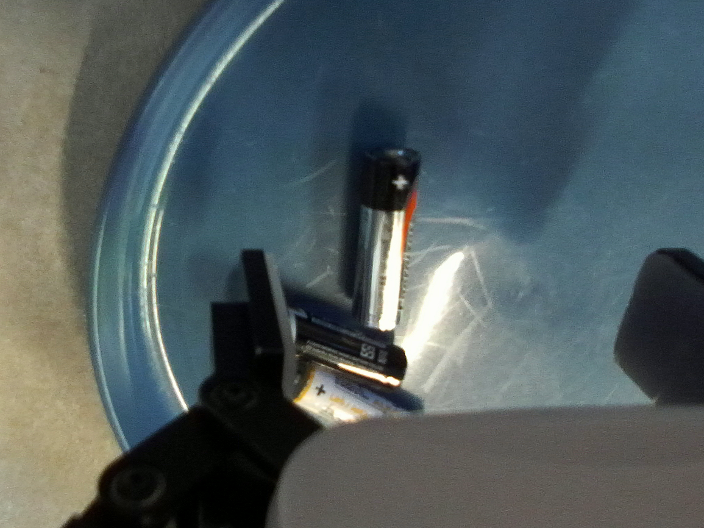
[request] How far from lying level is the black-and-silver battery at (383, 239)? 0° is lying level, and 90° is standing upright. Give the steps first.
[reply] Ends: upper (389, 148); lower (377, 330)
Axis, lower to upper (right, down, forward): [0.05, -0.92, -0.39]
Up: [0.19, 0.43, -0.88]
Result: 2 degrees.
